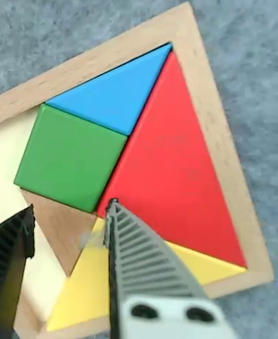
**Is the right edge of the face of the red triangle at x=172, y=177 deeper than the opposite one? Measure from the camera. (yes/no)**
yes

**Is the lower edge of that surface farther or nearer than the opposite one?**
farther

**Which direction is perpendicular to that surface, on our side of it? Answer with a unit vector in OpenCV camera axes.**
x=0.18, y=0.31, z=-0.93

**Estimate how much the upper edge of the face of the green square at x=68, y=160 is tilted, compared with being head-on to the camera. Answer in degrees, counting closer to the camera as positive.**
16

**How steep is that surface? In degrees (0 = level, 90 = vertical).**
2°

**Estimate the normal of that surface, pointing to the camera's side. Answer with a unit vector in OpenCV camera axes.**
x=0.14, y=0.30, z=-0.94

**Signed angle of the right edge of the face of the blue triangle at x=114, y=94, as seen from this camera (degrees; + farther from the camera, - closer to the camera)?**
5

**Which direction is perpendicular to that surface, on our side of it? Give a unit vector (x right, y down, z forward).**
x=0.15, y=0.27, z=-0.95

